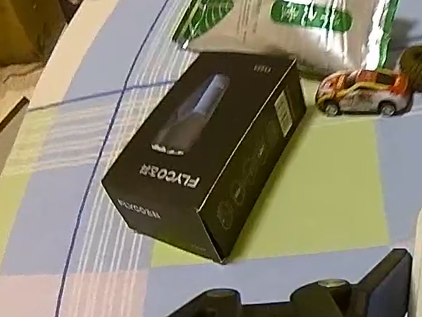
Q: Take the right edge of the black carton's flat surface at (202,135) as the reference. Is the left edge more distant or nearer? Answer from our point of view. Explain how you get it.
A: Normal (right, down, forward): [-0.33, -0.67, -0.66]
Result: More distant.
